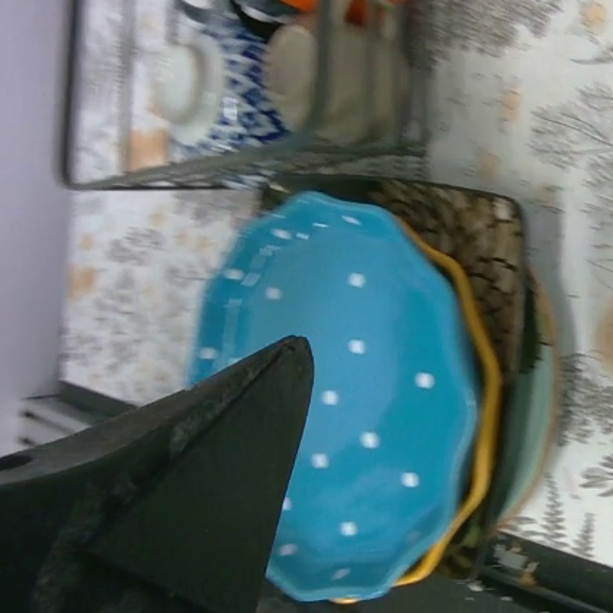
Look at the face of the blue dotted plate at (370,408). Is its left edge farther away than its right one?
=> yep
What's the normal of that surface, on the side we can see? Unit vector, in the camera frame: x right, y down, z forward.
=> x=-0.77, y=0.00, z=-0.64
